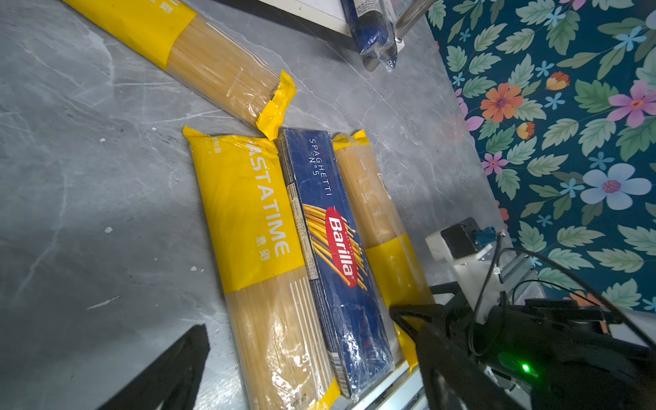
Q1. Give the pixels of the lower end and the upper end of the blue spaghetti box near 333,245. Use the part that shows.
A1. 374,393 and 298,123

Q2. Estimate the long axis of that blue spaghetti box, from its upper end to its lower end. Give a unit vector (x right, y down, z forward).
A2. (0.29, 0.94, -0.16)

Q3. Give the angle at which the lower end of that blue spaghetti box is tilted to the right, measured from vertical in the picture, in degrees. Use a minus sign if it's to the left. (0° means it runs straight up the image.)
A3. 16

